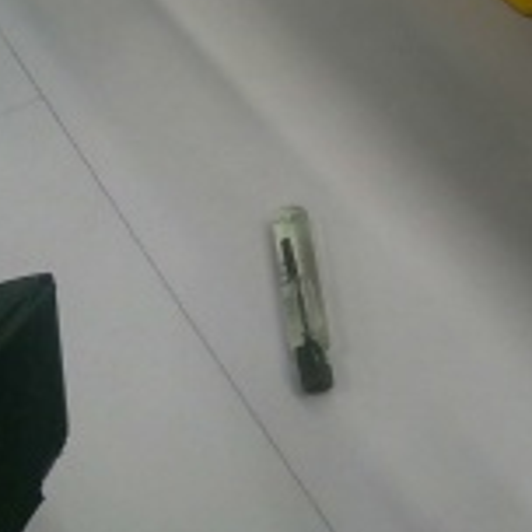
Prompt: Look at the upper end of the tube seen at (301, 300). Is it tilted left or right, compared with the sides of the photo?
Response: left

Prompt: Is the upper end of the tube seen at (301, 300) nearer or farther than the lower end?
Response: farther

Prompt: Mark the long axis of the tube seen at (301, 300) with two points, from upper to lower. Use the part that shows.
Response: (285, 208) and (317, 393)

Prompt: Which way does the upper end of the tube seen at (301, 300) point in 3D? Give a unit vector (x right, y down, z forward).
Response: (-0.12, -0.83, 0.54)

